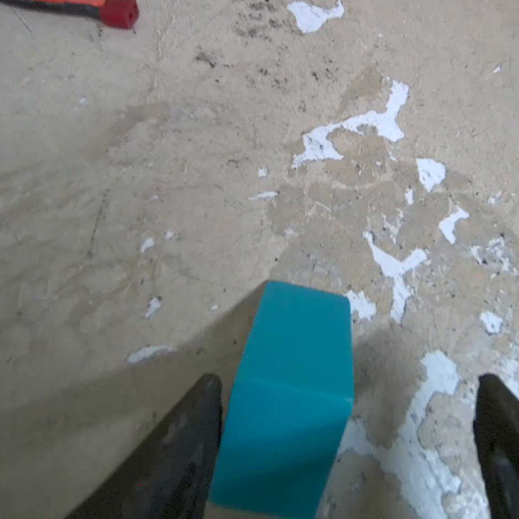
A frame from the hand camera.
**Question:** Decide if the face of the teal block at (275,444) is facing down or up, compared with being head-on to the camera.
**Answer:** Down

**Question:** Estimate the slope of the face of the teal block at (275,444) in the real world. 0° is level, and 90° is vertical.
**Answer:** 41 deg

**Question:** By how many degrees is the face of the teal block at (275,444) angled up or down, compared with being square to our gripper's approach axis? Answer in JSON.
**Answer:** {"direction": "up", "degrees": 15}

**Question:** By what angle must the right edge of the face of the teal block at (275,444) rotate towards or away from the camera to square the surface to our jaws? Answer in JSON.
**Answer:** {"turn": "away", "degrees": 2}

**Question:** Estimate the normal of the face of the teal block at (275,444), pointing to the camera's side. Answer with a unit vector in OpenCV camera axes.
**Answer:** (-0.24, 0.36, -0.90)

